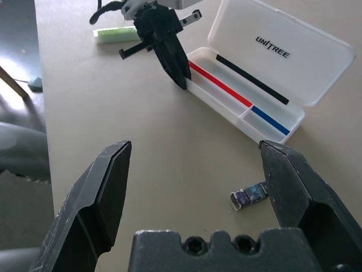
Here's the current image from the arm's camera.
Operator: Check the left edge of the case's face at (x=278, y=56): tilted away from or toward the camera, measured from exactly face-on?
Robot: Away from the camera.
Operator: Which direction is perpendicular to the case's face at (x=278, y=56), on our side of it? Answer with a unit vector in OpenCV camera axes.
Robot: x=-0.63, y=0.37, z=-0.68
